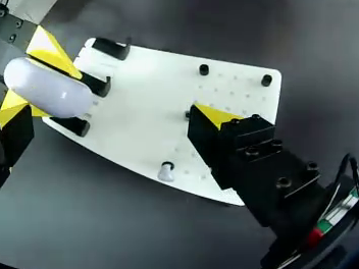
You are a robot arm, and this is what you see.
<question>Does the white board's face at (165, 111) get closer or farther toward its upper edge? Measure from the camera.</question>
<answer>farther</answer>
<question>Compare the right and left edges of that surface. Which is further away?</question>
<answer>the left edge</answer>
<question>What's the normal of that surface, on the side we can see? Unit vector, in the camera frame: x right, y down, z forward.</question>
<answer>(-0.14, -0.21, -0.97)</answer>
